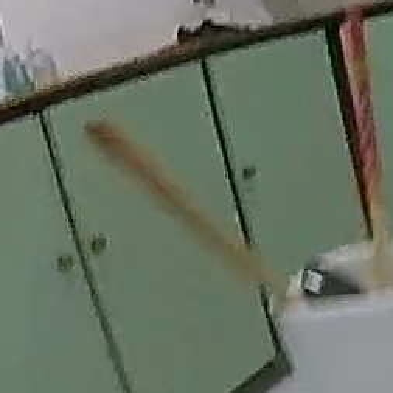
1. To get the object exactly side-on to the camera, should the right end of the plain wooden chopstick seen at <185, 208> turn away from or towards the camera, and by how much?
turn it towards the camera by 11°
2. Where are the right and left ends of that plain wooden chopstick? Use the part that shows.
<282, 295> and <89, 121>
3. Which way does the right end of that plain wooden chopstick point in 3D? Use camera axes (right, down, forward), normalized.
(0.73, 0.66, 0.18)
